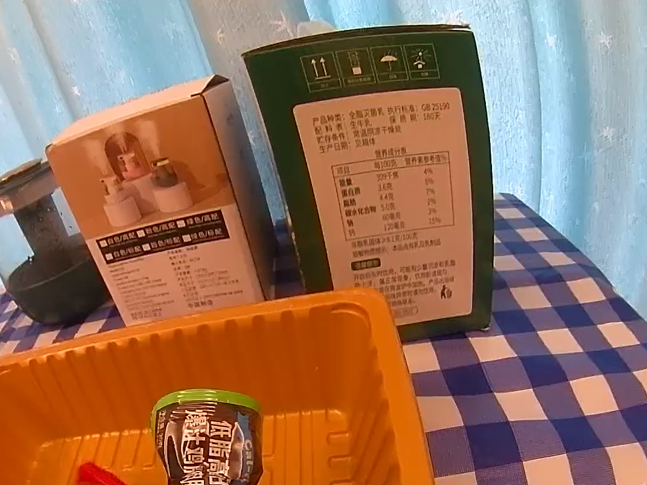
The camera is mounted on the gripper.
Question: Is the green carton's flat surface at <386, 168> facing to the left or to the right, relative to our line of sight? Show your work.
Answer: Normal (right, down, forward): (0.13, 0.40, -0.90)
Result: To the right

